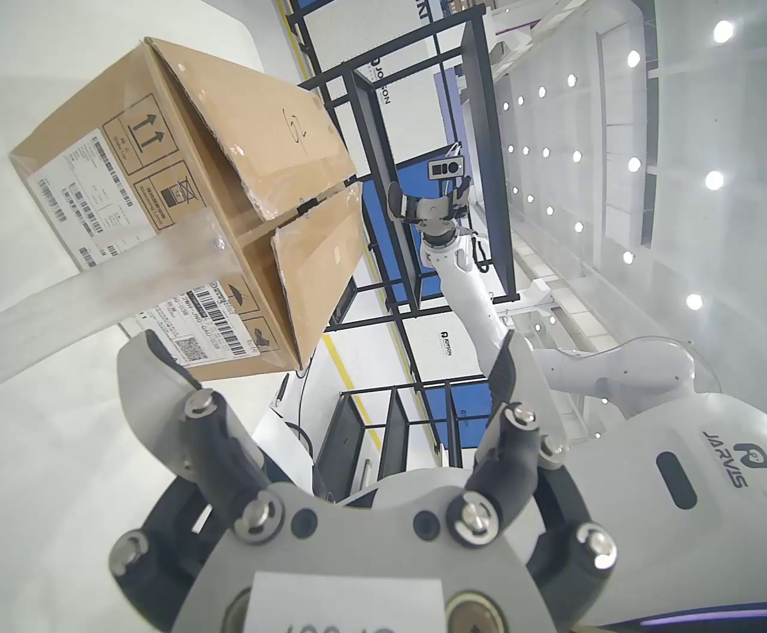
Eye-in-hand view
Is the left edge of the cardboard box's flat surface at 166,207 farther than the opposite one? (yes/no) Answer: yes
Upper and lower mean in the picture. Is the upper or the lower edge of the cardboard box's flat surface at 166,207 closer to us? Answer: the upper edge
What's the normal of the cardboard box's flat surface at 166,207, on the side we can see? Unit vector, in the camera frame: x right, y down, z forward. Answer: (-0.10, 0.51, -0.86)
